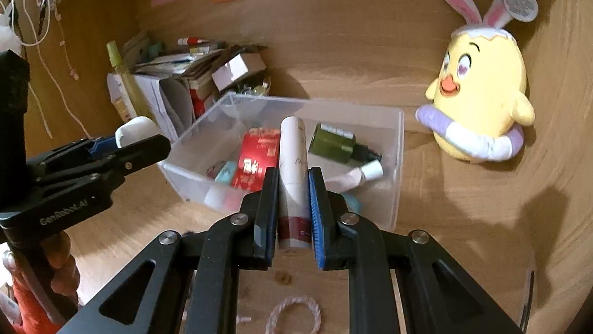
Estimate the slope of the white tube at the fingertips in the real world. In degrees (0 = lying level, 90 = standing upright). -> 2 deg
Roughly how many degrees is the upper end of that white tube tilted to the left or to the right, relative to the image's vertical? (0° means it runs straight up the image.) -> 1 deg left
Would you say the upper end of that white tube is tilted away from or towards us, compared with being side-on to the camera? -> Away
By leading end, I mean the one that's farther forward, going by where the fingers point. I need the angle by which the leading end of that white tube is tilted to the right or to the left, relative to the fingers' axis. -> 0 deg
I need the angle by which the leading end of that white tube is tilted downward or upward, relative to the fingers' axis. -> 18 deg up
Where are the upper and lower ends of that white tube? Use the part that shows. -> (292, 116) and (294, 250)
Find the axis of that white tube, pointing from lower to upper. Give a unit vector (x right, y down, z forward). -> x=-0.02, y=-0.71, z=0.71
